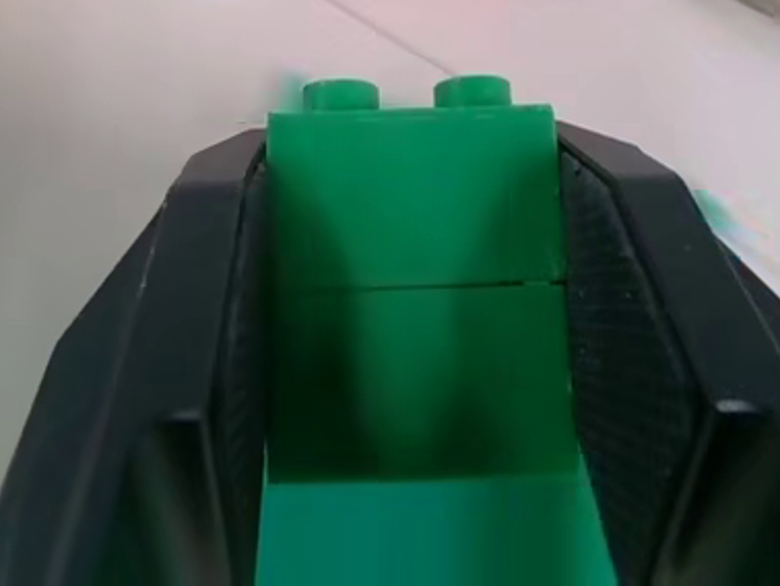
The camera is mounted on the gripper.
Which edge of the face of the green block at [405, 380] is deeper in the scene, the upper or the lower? lower
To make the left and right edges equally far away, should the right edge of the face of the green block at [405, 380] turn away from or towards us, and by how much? turn it 6 degrees towards us
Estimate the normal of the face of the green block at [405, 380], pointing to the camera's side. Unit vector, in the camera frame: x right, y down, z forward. x=0.09, y=0.13, z=-0.99
